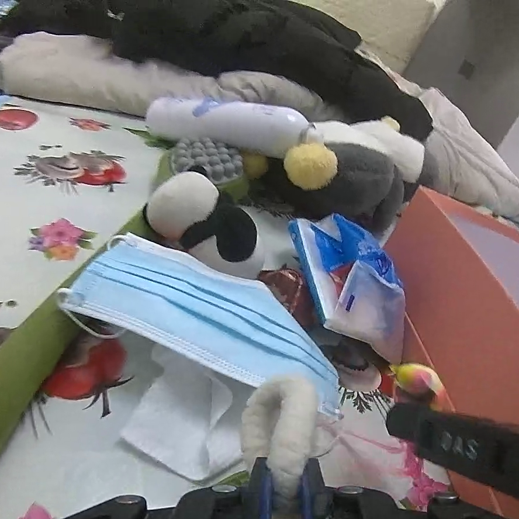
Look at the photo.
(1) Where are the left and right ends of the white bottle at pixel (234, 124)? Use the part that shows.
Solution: (145, 115) and (322, 139)
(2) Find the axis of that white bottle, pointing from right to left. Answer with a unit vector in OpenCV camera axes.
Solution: [-0.87, -0.28, 0.40]
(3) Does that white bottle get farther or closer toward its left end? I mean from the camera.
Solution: farther
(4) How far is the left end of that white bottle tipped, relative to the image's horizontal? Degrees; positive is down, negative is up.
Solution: -8
